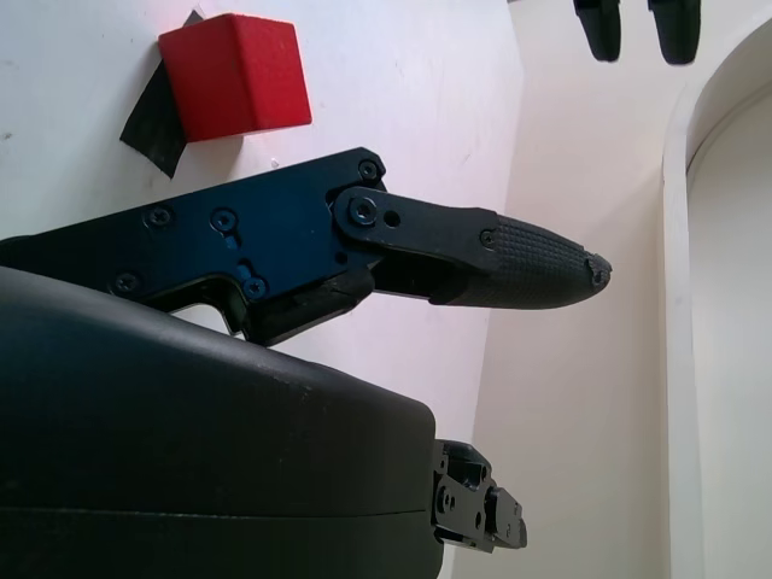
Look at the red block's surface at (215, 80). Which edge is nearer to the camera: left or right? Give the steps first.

Normal (right, down, forward): x=-0.44, y=0.40, z=-0.80
Result: Right.

